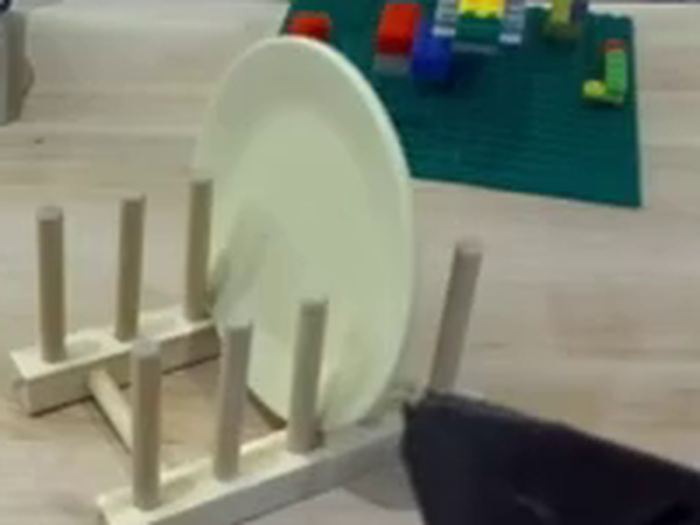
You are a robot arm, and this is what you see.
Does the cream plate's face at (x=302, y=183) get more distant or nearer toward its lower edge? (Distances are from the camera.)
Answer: More distant
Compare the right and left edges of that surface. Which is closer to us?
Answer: The right edge
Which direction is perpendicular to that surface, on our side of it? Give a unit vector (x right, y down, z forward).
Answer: x=-0.73, y=0.35, z=-0.59
